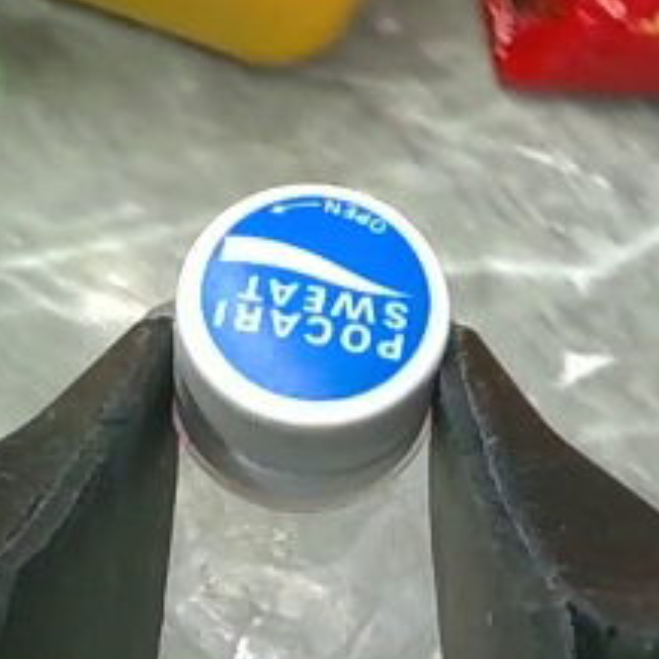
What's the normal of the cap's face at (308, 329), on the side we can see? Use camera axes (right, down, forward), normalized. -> x=0.12, y=-0.44, z=-0.89
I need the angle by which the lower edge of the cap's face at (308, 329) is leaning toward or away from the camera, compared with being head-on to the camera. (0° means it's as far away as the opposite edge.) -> Toward by 26°.
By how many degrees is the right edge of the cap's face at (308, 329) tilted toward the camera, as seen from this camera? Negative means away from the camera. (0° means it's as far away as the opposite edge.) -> -7
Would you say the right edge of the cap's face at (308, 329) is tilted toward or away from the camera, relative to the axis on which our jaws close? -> Away.
